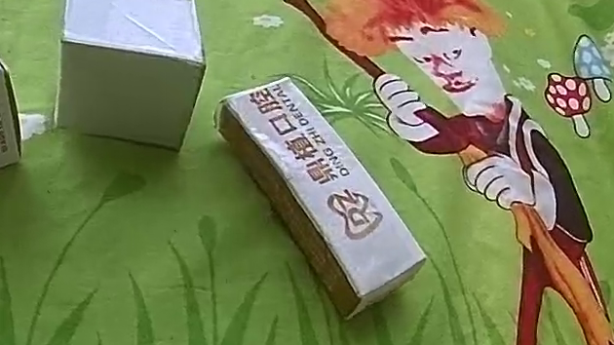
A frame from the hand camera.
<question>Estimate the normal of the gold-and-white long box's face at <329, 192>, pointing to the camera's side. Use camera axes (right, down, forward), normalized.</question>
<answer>[0.30, -0.61, -0.73]</answer>
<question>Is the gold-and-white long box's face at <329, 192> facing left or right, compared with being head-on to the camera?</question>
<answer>right</answer>
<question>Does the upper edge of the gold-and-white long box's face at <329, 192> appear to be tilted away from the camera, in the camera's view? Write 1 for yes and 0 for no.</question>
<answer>1</answer>
